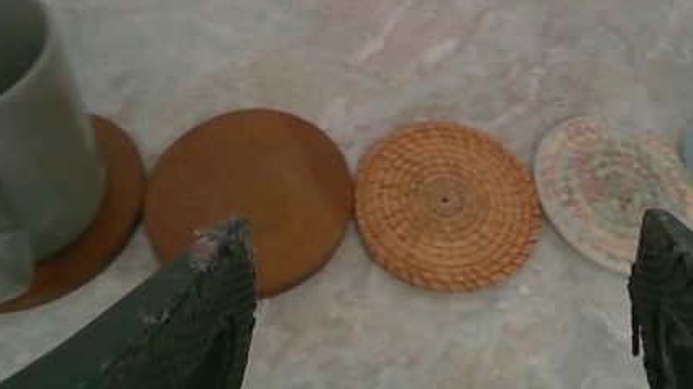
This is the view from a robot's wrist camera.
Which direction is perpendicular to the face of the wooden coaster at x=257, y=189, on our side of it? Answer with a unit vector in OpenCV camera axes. (0.05, -0.49, -0.87)
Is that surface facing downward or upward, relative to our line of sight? Up
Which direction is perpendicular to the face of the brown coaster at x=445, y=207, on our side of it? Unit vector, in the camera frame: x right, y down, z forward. (0.05, -0.51, -0.86)
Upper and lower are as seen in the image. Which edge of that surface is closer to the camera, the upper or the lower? Lower
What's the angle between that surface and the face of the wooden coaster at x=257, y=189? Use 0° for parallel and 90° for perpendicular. 1°
